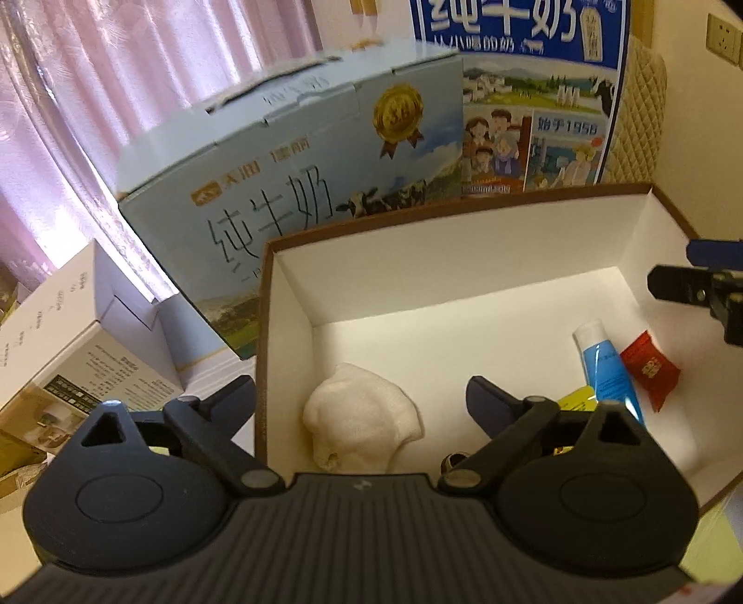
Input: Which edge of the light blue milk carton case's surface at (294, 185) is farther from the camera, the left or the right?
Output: the right edge
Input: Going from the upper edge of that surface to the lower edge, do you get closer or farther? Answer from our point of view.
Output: farther
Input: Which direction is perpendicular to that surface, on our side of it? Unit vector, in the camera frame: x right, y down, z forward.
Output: x=0.55, y=0.63, z=-0.55
